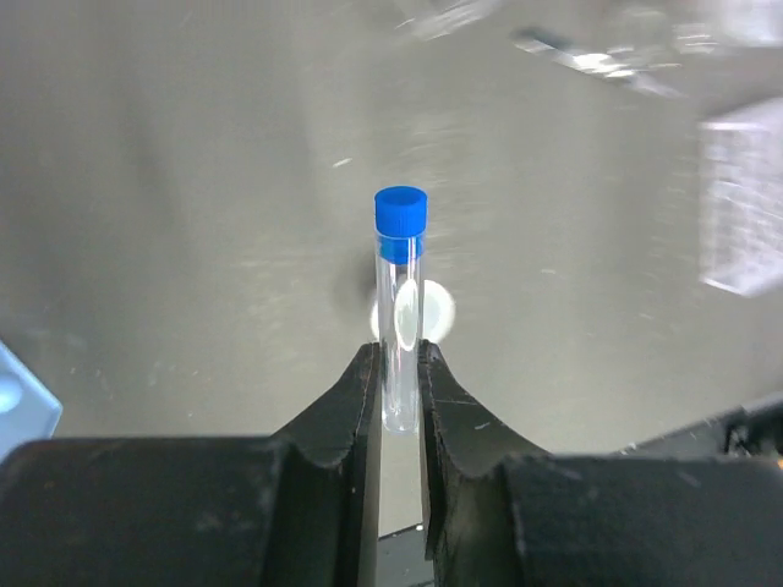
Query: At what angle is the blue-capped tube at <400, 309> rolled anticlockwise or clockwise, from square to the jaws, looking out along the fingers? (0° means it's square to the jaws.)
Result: 1 degree clockwise
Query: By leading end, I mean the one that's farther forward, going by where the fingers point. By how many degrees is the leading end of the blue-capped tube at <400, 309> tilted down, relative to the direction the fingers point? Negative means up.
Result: -74
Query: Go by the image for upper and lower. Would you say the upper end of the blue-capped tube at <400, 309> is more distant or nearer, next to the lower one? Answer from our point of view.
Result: nearer
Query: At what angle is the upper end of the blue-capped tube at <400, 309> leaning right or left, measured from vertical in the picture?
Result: 0 degrees
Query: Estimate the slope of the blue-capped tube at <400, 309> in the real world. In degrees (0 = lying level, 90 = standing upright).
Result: 14 degrees
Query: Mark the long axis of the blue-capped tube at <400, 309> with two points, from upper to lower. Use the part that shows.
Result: <400, 186> and <401, 433>
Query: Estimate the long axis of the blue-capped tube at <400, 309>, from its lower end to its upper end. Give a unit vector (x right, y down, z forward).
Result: (-0.01, -0.83, -0.55)
